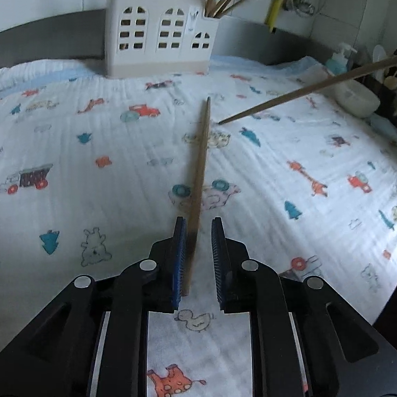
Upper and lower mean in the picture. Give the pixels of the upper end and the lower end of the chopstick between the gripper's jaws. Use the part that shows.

x=209, y=97 and x=184, y=296

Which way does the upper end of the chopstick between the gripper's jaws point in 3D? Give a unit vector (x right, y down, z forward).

x=0.09, y=-0.79, z=0.61

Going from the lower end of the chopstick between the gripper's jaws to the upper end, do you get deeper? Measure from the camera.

yes

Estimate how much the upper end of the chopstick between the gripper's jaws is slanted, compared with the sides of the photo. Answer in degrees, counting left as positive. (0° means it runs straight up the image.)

-7

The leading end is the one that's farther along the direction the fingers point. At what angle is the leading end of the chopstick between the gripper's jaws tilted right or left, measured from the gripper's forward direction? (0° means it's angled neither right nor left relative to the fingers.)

6 degrees right

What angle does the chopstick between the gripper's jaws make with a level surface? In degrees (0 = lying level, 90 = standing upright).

1 degree

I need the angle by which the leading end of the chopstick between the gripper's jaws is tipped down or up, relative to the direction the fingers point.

30 degrees up

